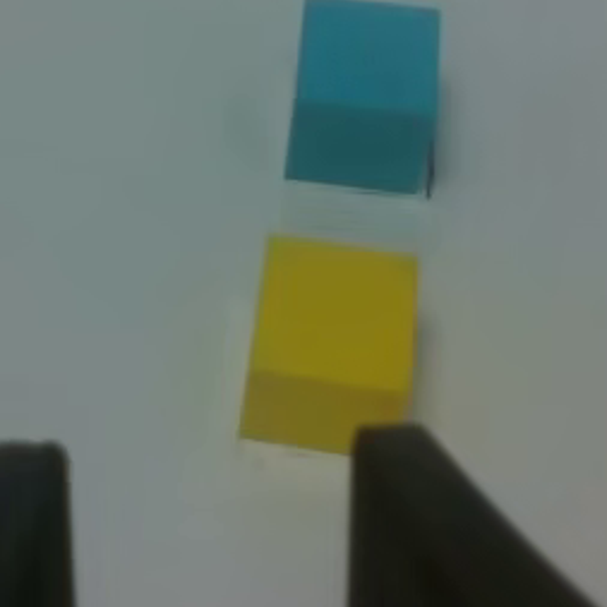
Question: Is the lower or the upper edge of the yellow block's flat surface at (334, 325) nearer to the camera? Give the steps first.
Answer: Normal (right, down, forward): [0.09, -0.50, -0.86]
Result: the lower edge

